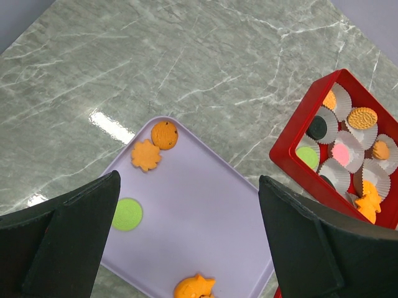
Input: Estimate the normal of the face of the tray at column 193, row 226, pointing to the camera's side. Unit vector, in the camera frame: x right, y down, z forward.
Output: x=0.30, y=-0.11, z=-0.95
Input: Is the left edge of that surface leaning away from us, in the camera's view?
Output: Nope
